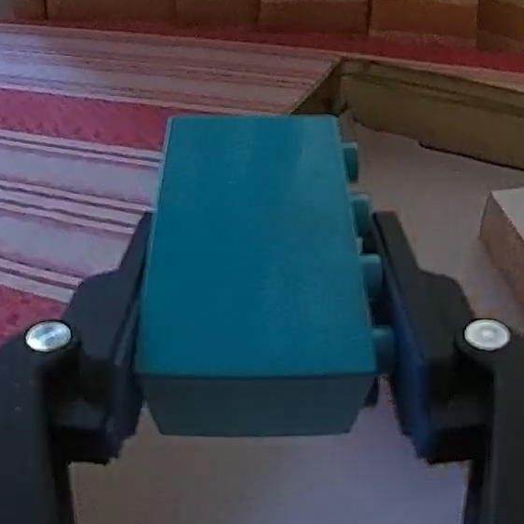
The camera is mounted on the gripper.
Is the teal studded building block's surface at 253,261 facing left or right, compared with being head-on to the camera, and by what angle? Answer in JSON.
{"direction": "right", "degrees": 1}

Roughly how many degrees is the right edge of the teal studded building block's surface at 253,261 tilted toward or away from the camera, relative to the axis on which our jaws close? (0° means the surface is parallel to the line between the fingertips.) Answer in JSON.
{"direction": "away", "degrees": 1}

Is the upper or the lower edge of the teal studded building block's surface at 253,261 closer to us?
The lower edge

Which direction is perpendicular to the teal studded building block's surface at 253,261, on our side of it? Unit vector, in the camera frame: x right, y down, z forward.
(0.02, -0.56, -0.83)

